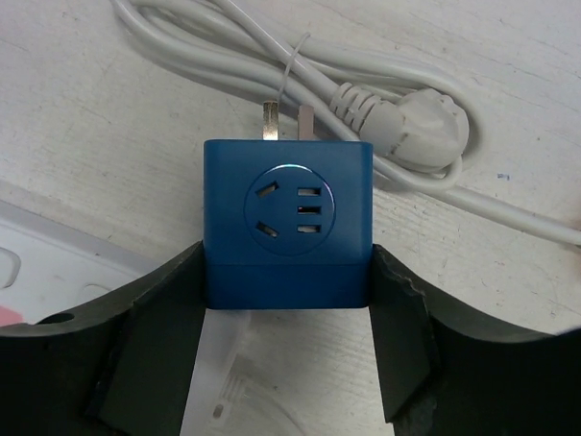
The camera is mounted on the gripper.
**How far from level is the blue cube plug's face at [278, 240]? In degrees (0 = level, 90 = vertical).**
3 degrees

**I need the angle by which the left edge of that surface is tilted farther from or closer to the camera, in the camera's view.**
2 degrees closer

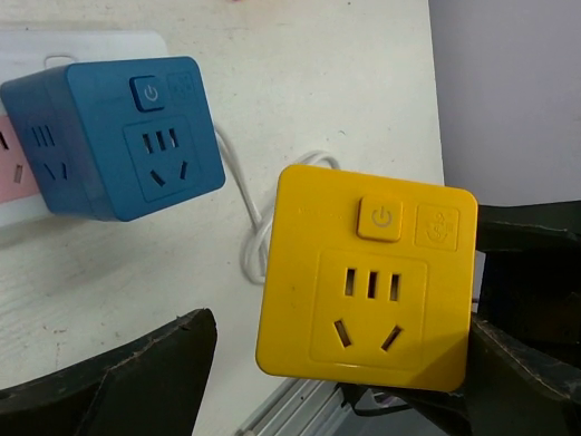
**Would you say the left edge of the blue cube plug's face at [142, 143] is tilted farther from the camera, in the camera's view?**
no

